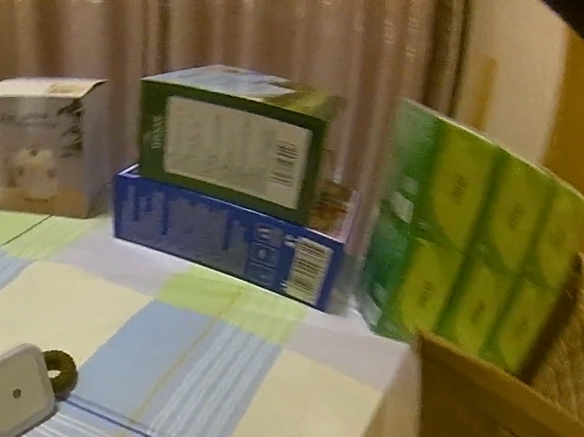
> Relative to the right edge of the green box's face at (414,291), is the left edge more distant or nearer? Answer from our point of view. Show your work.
Normal (right, down, forward): [0.14, 0.36, -0.92]
Result: Nearer.
